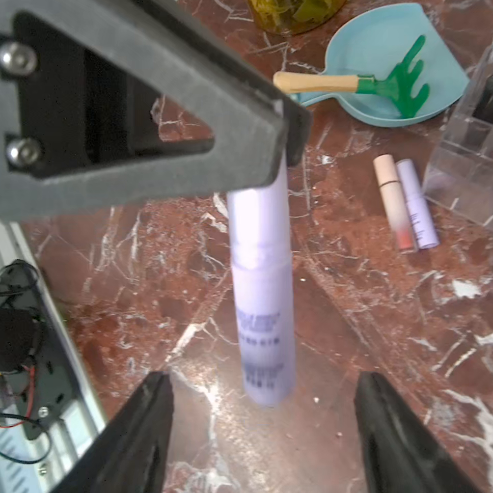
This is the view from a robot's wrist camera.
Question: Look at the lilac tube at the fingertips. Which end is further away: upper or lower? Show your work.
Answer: Ends: upper (256, 160); lower (270, 405)
Axis, lower to upper (right, down, forward): [-0.07, -0.94, -0.34]
Result: the lower end

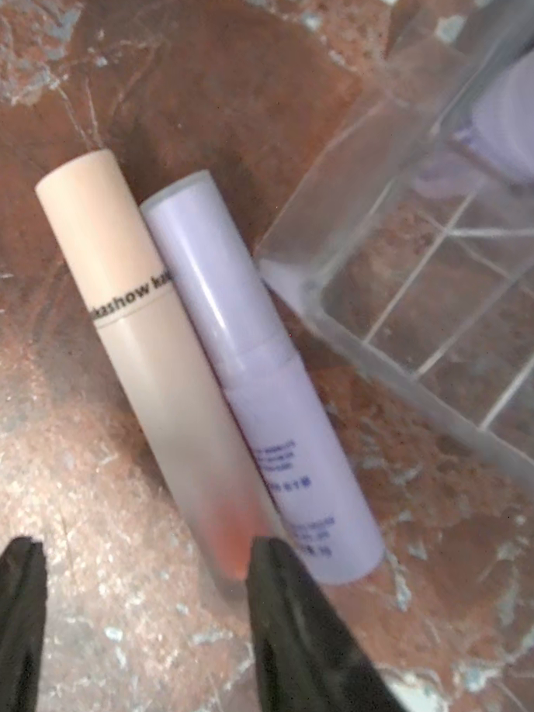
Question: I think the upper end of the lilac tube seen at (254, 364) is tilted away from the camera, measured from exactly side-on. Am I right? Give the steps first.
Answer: Ends: upper (170, 185); lower (356, 579)
Axis, lower to upper (right, down, forward): [-0.43, -0.88, -0.22]
Result: no

